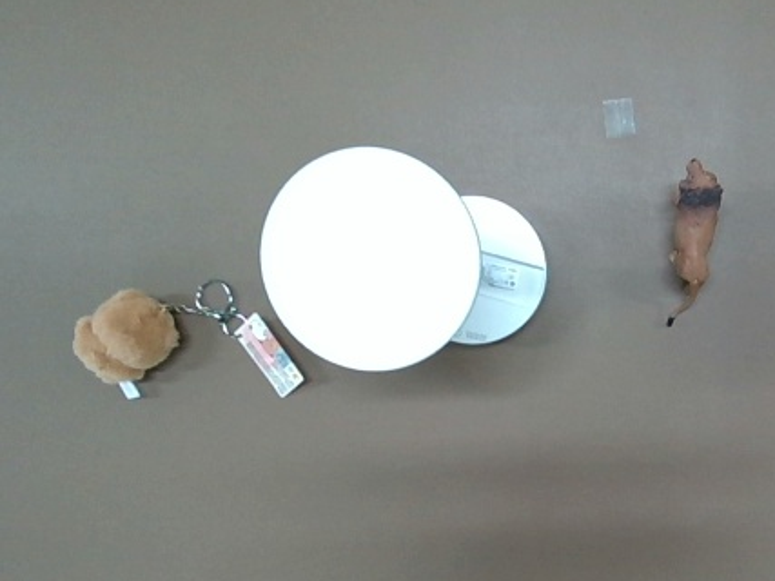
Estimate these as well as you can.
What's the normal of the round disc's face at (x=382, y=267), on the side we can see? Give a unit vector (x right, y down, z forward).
[-0.27, 0.03, -0.96]

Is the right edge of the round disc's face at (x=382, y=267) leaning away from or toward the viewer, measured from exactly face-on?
toward

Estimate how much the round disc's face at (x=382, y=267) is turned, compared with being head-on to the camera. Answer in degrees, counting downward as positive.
0

